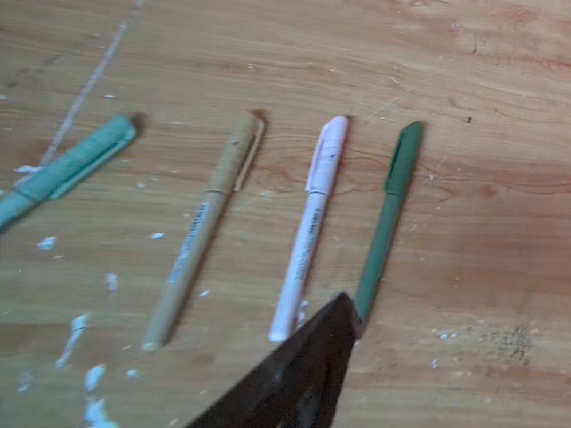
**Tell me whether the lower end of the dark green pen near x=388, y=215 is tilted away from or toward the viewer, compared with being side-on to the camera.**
Toward

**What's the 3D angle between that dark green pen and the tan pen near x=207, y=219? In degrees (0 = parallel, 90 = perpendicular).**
5°

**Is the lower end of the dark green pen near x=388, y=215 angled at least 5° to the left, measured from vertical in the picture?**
Yes

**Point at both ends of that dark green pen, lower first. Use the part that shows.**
x=356, y=327 and x=415, y=120

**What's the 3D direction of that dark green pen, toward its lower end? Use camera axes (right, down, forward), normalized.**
(-0.32, 0.91, -0.27)

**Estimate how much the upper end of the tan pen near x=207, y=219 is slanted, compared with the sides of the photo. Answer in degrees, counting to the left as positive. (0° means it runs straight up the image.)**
-24

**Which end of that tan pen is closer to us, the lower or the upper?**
Lower

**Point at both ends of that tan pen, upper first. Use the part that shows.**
x=255, y=113 and x=148, y=350

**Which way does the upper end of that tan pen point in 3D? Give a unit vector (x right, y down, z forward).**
(0.23, -0.92, 0.30)

